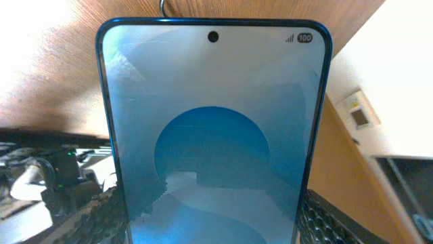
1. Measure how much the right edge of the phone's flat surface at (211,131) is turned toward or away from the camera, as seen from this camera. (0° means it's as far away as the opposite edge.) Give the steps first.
Normal (right, down, forward): [-0.02, 0.32, -0.95]
Result: toward by 3 deg
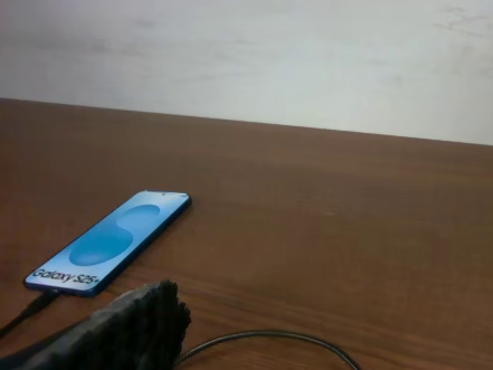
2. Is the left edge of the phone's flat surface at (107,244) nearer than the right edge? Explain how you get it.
Normal (right, down, forward): [-0.15, -0.85, -0.50]
Result: no
